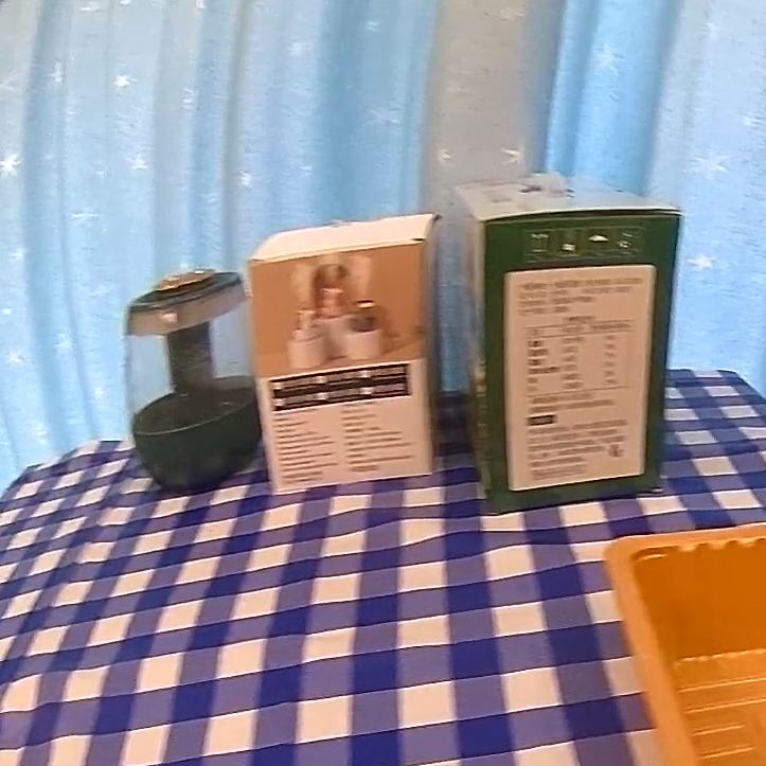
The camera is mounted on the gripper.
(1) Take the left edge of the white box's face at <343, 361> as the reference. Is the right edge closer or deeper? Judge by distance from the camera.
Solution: closer
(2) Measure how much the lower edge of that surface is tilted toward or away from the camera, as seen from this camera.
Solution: 17 deg away
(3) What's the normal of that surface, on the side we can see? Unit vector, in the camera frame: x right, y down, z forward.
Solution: x=-0.15, y=0.31, z=-0.94
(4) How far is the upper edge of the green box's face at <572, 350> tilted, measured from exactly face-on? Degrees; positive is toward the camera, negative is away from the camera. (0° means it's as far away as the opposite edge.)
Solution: 17
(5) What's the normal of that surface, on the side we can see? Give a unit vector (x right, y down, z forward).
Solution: x=-0.01, y=0.31, z=-0.95
